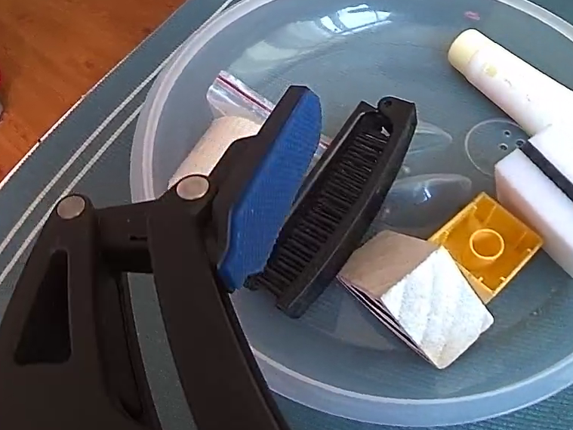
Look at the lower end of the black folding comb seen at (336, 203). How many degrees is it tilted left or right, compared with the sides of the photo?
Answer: 30 degrees left
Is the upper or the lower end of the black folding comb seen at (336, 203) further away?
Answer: The upper end
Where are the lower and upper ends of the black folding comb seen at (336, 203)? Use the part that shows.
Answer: (275, 308) and (399, 95)
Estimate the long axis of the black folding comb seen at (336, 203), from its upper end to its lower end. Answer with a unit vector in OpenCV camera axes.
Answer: (-0.52, 0.83, -0.21)
